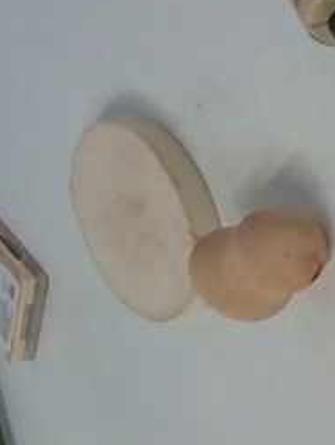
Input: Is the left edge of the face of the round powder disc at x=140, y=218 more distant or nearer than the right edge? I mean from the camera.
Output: More distant.
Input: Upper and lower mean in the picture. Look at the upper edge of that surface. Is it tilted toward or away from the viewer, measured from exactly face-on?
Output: Toward.
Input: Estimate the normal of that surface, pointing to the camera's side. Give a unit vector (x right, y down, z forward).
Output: (-0.85, 0.15, -0.50)
